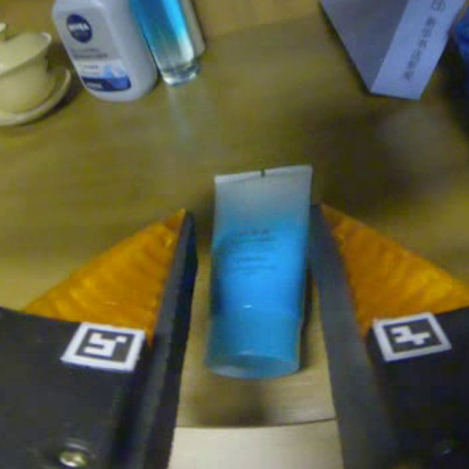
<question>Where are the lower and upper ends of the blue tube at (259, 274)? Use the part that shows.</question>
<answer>(254, 379) and (262, 166)</answer>
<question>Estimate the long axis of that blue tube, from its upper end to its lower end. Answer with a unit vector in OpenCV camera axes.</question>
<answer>[-0.06, 0.90, -0.43]</answer>
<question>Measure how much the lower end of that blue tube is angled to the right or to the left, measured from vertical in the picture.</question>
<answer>left by 2 deg</answer>
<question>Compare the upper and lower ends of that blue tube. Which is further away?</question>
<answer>upper</answer>
